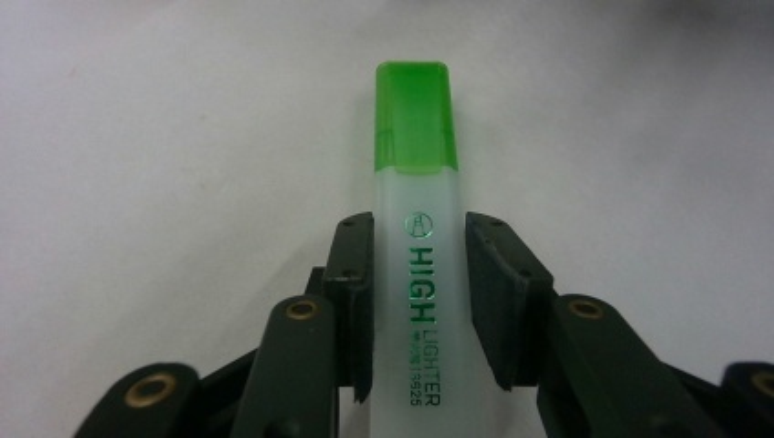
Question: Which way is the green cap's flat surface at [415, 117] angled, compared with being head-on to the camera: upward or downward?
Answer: Upward

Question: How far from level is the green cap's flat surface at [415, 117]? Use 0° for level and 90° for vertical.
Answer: 4 degrees

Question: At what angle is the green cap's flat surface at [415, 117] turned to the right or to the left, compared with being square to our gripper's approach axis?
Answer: To the left by 3 degrees

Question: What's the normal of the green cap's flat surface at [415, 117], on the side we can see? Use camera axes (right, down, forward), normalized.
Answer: (-0.04, -0.38, -0.93)

